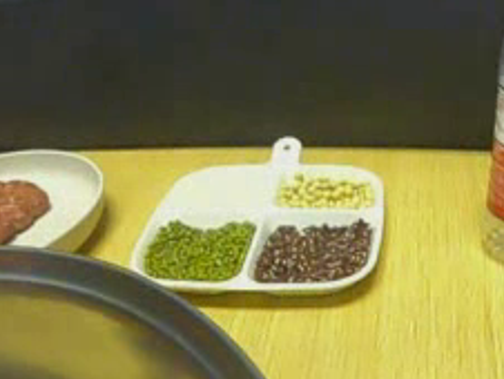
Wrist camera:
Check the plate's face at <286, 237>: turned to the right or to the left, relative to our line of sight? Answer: To the left
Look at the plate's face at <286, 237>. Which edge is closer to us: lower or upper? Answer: The lower edge
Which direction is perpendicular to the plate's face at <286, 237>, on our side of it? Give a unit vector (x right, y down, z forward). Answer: [-0.13, -0.85, -0.51]
